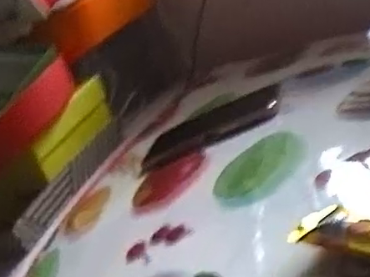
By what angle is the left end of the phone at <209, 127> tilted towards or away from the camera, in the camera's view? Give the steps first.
Ends: left <138, 161>; right <283, 98>
Axis, right to left (right, down, forward): x=-0.85, y=0.33, z=0.42
Result: away by 22°
